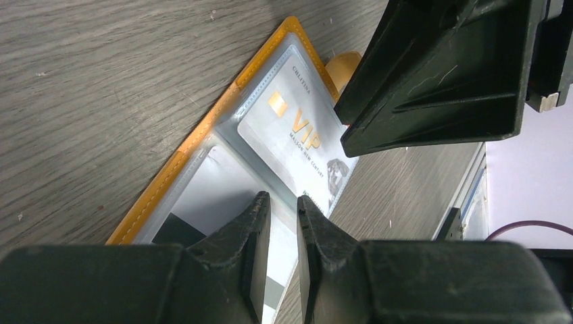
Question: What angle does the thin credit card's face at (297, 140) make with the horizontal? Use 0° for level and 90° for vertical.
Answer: 2 degrees

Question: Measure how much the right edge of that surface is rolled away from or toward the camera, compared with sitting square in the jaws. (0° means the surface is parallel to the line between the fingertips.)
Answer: away from the camera by 43 degrees

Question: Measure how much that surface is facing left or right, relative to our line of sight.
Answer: right by 45 degrees

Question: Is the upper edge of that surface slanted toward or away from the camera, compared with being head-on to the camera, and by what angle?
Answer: toward the camera by 2 degrees

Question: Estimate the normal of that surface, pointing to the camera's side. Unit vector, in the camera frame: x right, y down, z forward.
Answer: [0.68, 0.08, -0.73]

